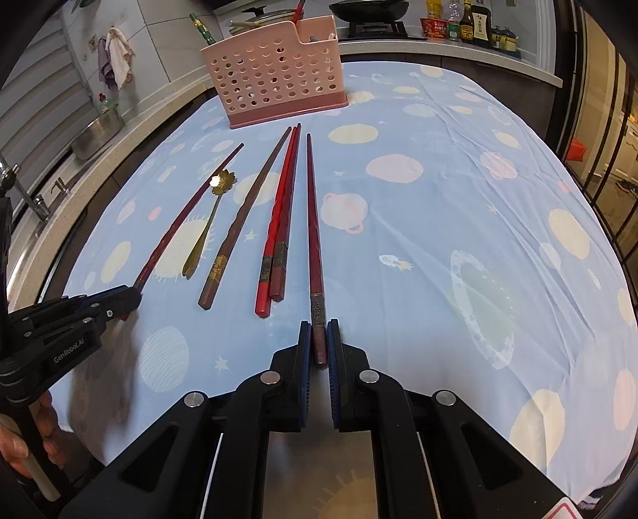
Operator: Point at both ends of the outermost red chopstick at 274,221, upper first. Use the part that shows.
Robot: 295,126 and 259,317
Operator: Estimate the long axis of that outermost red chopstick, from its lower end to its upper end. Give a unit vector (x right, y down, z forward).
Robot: x=0.02, y=-0.81, z=0.58
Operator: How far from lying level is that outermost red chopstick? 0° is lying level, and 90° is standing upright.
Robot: 0 degrees.
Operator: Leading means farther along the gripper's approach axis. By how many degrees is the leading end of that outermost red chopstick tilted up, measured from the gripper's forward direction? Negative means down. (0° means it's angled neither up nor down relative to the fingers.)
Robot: 42
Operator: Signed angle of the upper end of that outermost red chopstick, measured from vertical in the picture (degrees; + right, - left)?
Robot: 11
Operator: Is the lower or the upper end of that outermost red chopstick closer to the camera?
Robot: The lower end.
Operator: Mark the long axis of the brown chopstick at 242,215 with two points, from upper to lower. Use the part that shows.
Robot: 290,127 and 202,308
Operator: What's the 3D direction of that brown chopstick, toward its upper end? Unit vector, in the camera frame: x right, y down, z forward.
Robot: x=0.16, y=-0.81, z=0.57
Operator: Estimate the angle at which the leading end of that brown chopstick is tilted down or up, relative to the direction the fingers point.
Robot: Up by 42 degrees.
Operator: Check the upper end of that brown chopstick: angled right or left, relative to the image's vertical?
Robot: Right.
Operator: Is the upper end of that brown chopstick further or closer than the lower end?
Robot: Further.
